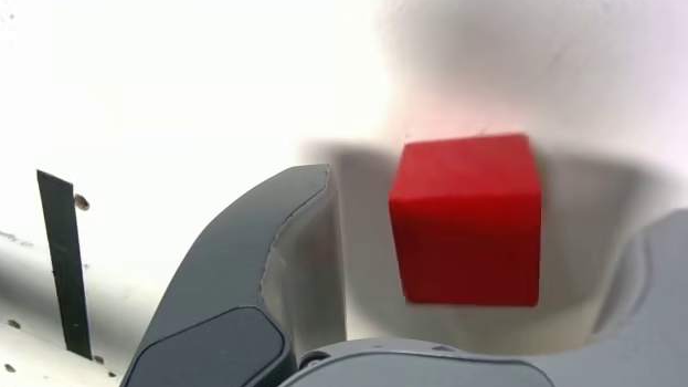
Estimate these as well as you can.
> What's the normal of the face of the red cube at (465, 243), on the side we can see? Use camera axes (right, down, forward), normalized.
x=-0.21, y=0.42, z=-0.88
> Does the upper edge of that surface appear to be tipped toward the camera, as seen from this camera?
Yep.
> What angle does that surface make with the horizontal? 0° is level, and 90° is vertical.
5 degrees.
